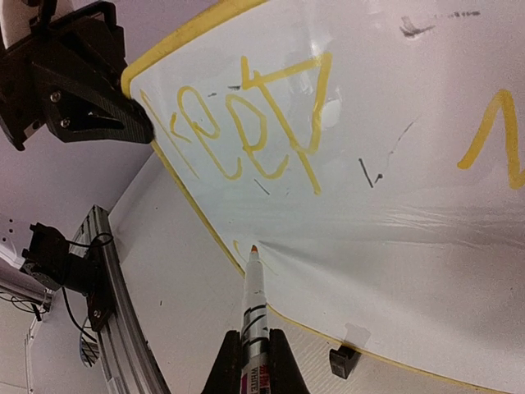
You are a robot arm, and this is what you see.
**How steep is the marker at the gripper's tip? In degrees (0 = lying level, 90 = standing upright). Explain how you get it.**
Ends: lower (257, 393); upper (254, 245)
Axis, upper to lower (right, down, forward): (0.03, 0.39, -0.92)
Up: (-0.53, -0.47, -0.70)
Result: 26 degrees

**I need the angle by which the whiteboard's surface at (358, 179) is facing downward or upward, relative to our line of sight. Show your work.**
Normal (right, down, forward): (-0.55, 0.66, -0.52)
Result: down by 41 degrees

